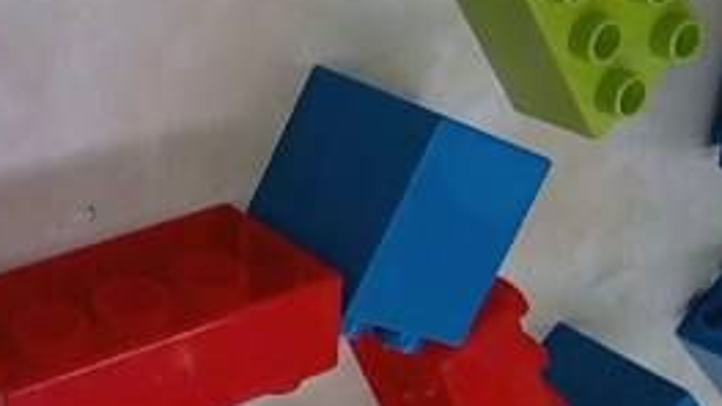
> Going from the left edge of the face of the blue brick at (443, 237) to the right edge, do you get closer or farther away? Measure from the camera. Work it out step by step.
Normal (right, down, forward): (0.65, 0.36, -0.67)
Result: farther away
